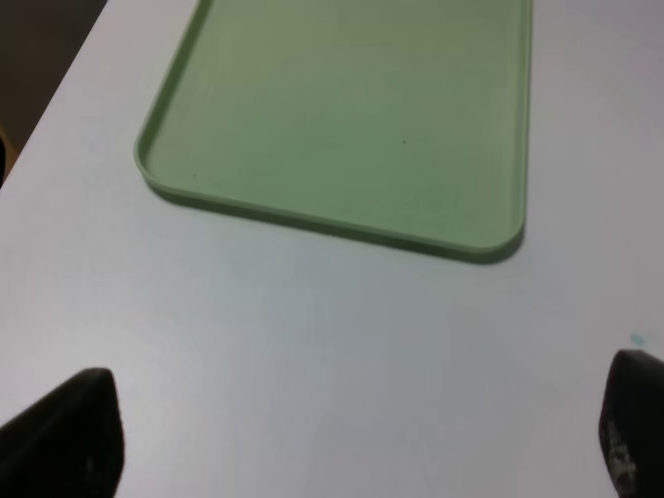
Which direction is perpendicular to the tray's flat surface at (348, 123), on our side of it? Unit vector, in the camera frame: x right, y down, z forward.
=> (0.07, -0.51, -0.86)
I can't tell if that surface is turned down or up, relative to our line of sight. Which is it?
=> up
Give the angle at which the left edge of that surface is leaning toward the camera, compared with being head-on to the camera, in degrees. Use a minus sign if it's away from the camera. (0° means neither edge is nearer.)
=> 7
